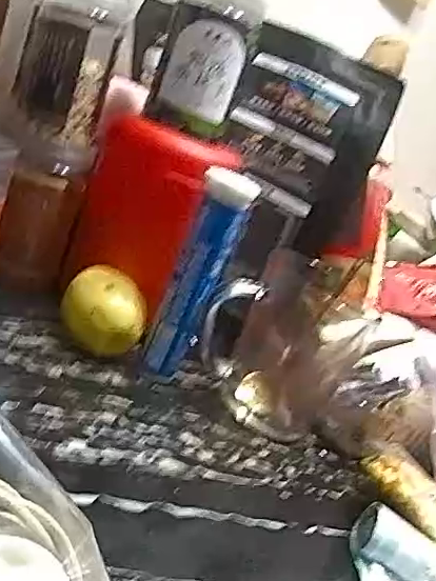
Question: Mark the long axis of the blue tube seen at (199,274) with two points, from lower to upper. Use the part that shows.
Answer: (155,374) and (241,174)

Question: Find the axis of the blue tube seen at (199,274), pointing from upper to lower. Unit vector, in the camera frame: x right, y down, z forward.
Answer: x=-0.42, y=0.86, z=0.28

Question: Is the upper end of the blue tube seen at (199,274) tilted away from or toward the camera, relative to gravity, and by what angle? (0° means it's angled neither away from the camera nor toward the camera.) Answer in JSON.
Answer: {"direction": "away", "degrees": 1}

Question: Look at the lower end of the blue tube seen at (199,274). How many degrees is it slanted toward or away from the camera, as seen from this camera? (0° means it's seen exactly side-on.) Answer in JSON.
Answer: {"direction": "away", "degrees": 16}

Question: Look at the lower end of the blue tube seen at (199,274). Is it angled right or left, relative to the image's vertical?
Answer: Left

